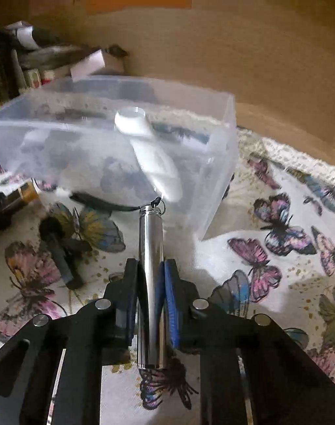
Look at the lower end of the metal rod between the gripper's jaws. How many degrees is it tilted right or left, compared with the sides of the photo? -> Right by 1°
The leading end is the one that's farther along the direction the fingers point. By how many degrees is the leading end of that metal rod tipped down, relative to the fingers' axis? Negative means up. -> -40
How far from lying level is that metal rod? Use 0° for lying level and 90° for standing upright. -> 3°
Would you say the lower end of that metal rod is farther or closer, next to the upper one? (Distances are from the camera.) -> Closer
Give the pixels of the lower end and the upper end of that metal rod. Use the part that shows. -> column 152, row 368 and column 150, row 205
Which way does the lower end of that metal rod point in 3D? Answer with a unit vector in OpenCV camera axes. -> [0.06, 0.81, -0.59]
